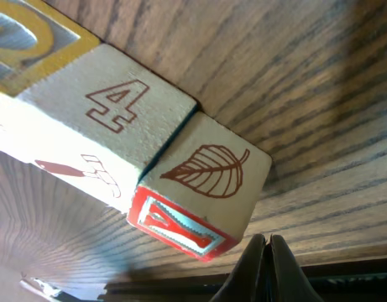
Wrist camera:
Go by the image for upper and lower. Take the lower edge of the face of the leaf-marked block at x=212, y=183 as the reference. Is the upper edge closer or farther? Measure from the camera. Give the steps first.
Normal (right, down, forward): [0.19, -0.45, -0.87]
Result: farther
